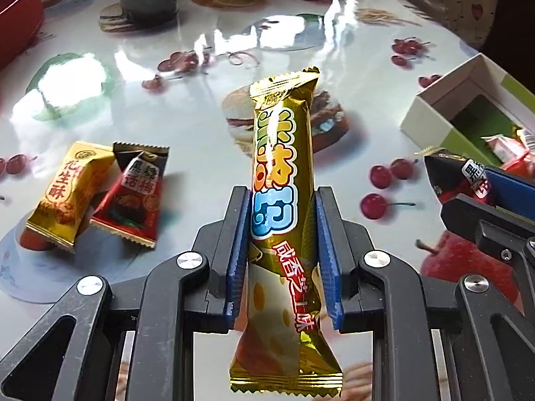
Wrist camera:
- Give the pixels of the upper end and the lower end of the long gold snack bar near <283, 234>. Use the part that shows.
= <284, 67> and <280, 397>
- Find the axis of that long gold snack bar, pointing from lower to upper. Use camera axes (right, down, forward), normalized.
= (0.03, -0.93, 0.36)
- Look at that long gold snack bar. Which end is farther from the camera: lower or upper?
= upper
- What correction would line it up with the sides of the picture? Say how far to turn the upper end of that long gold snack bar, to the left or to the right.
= turn it left by 1 degree
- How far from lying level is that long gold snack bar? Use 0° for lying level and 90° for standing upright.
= 8 degrees
